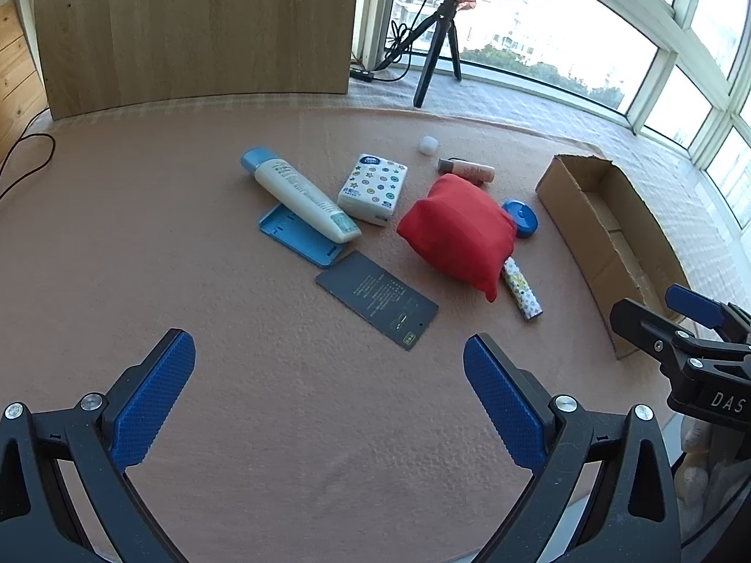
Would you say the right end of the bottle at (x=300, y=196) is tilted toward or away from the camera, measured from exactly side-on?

Toward

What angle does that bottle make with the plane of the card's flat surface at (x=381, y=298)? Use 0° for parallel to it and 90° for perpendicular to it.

1°

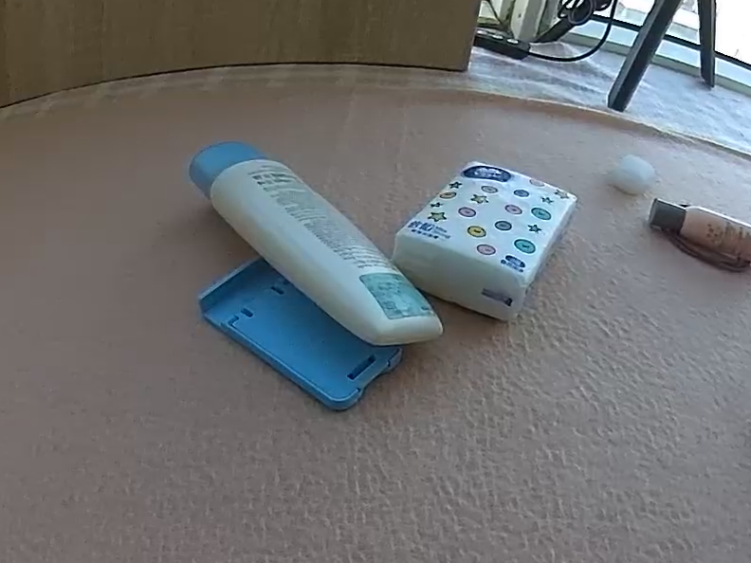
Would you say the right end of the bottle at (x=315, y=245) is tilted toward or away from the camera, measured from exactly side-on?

Toward

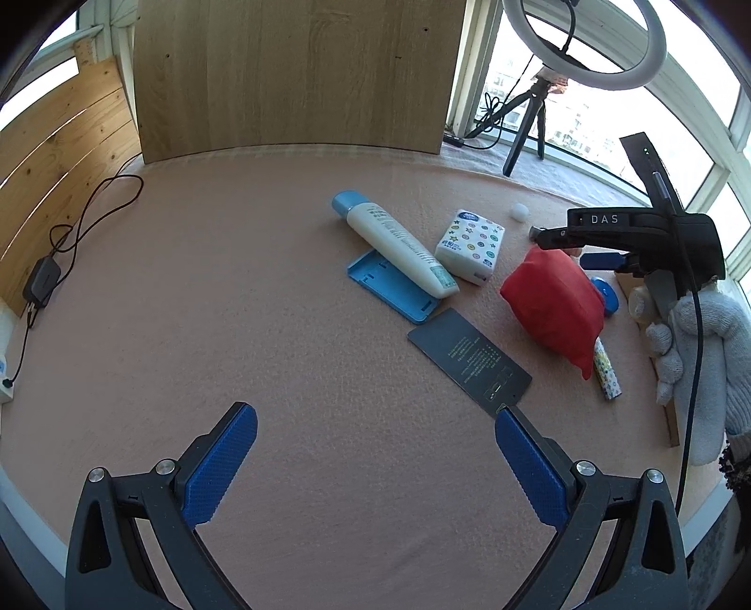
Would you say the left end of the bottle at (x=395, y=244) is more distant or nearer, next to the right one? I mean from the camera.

More distant

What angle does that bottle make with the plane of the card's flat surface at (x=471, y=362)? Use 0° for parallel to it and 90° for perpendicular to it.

1°

